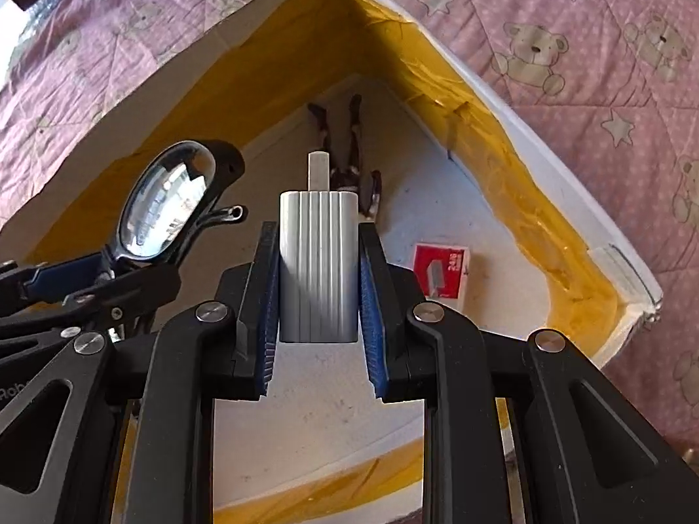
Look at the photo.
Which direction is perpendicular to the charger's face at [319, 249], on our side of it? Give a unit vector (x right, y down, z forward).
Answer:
[0.04, -0.07, -1.00]
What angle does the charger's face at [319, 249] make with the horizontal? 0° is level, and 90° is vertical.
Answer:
14 degrees
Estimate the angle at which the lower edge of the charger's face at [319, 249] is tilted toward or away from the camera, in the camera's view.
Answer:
6 degrees toward
